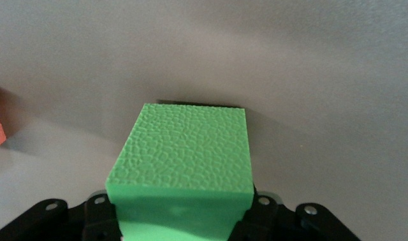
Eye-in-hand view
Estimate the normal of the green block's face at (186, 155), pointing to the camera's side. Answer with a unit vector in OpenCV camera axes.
x=0.04, y=-0.78, z=-0.62
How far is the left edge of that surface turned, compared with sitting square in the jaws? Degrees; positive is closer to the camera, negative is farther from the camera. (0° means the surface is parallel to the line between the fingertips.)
3
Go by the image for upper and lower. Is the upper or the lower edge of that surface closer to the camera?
Lower.
